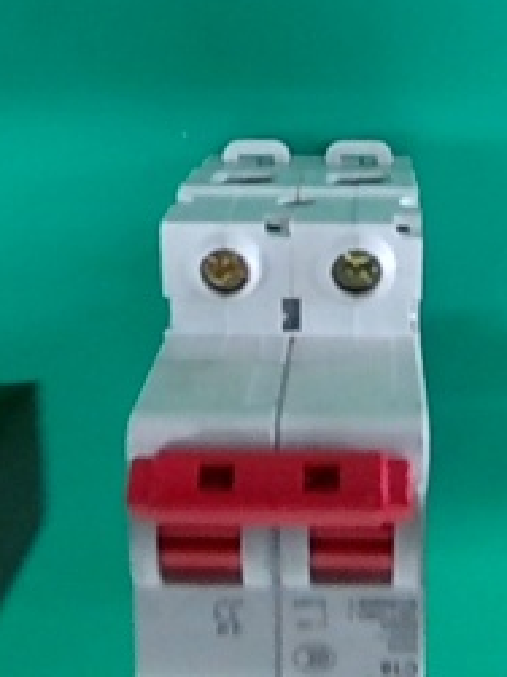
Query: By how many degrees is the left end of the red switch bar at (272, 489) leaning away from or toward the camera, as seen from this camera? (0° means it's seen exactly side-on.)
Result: 2° away
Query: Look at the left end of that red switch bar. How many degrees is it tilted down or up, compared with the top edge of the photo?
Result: 0°
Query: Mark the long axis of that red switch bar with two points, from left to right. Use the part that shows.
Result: (127, 489) and (413, 489)
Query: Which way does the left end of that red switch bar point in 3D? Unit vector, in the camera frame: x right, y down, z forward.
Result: x=-1.00, y=-0.02, z=0.06
